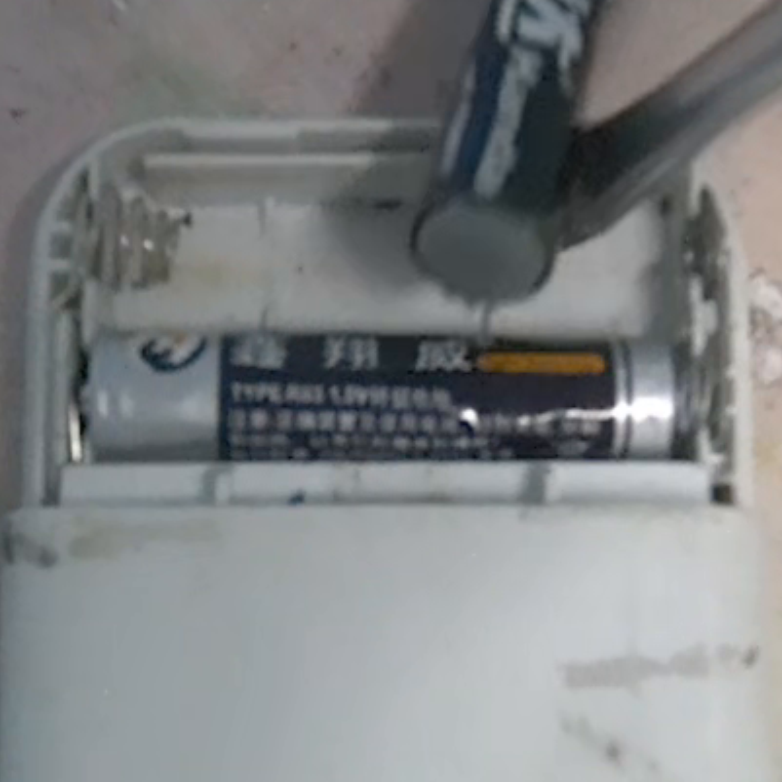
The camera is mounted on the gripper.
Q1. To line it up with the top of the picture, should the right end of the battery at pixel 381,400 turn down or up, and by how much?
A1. Turn it 1° up

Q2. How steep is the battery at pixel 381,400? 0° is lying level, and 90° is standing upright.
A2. 2°

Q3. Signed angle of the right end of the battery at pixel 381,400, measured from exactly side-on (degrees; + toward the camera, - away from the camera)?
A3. 0

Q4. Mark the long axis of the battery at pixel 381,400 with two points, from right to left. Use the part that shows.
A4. 682,404 and 80,397

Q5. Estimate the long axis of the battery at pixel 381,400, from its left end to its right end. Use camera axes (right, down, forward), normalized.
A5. (1.00, 0.01, 0.01)

